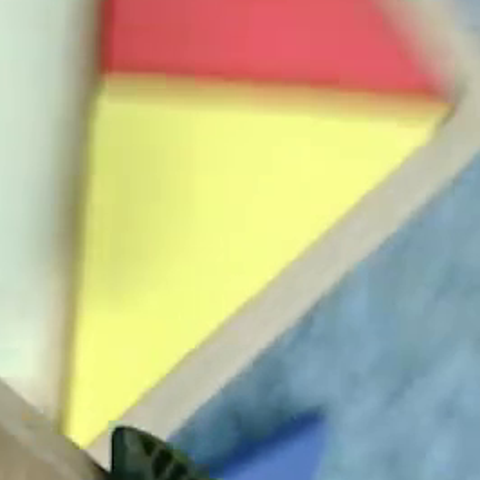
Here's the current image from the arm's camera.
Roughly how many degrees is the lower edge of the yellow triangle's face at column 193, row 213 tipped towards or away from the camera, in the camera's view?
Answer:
4° away from the camera.
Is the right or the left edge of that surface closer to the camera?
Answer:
The left edge.
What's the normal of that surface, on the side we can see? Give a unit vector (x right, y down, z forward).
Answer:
x=0.35, y=0.09, z=-0.93
